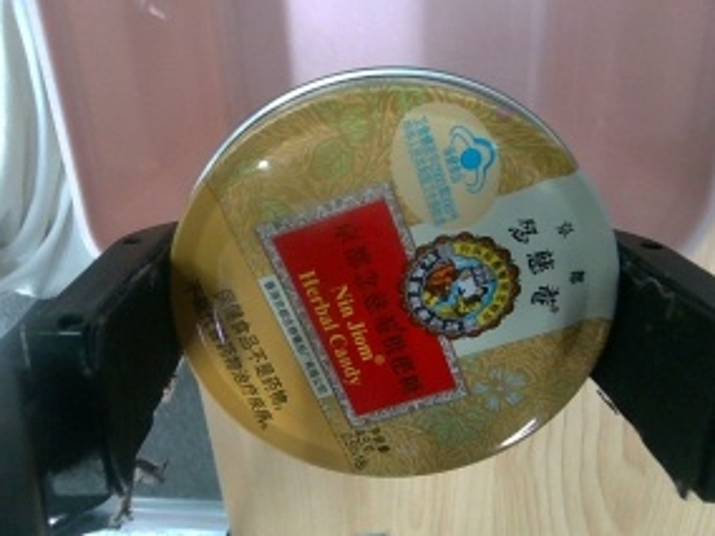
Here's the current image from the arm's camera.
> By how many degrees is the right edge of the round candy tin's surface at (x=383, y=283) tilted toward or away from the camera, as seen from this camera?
Away by 4°
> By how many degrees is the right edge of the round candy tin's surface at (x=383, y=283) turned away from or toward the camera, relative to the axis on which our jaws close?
Toward by 3°
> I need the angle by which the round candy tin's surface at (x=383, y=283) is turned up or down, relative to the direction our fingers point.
Down by 1°
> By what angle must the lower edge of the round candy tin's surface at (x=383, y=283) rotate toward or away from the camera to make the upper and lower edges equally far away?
Turn it toward the camera by 24°
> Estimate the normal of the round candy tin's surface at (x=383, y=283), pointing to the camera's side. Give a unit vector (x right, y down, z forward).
(0.01, 0.39, -0.92)
